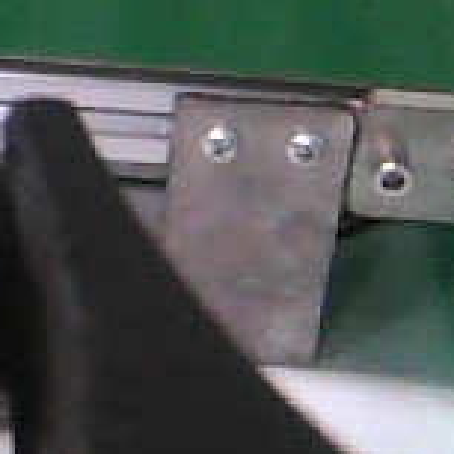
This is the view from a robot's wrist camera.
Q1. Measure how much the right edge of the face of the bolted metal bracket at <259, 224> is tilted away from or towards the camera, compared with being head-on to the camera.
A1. 7 degrees away from the camera

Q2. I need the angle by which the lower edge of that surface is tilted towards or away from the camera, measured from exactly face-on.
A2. 44 degrees away from the camera

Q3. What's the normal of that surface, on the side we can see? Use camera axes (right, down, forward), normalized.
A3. (0.07, 0.70, -0.71)

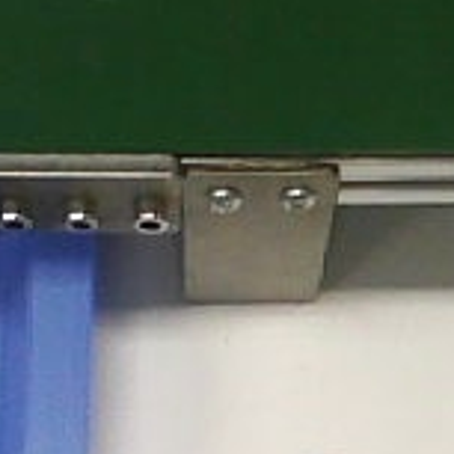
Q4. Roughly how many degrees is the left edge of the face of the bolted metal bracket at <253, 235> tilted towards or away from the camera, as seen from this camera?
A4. 5 degrees towards the camera

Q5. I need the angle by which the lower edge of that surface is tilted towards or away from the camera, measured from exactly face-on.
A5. 64 degrees away from the camera

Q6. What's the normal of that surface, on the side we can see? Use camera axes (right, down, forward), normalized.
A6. (0.03, 0.89, -0.45)

